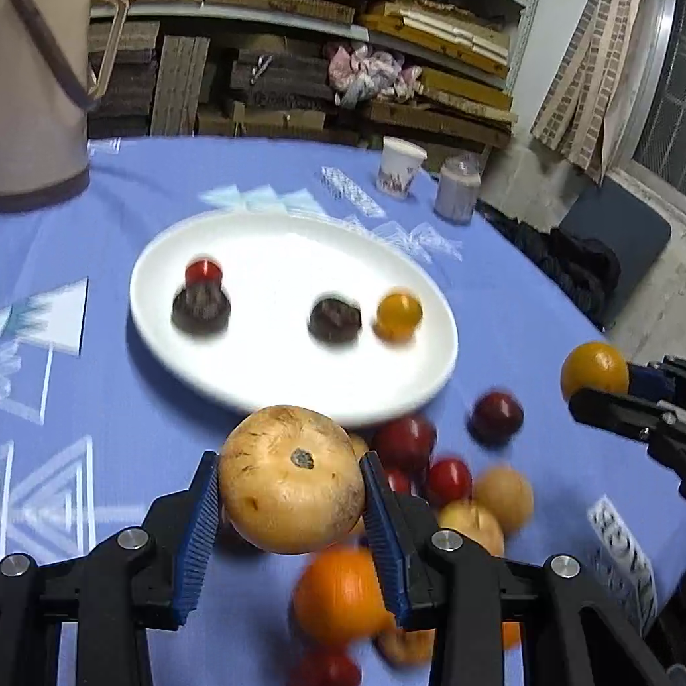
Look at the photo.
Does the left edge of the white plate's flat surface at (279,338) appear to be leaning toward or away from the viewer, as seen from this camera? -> Toward
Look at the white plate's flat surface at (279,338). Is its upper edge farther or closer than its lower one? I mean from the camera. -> Farther
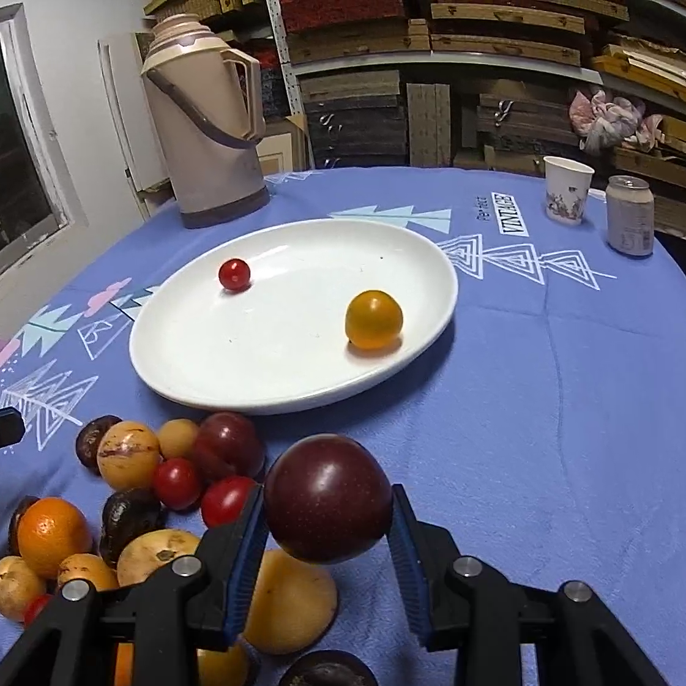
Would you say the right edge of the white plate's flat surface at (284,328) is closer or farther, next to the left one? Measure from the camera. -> Closer
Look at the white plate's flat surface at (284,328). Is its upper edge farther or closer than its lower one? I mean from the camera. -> Farther
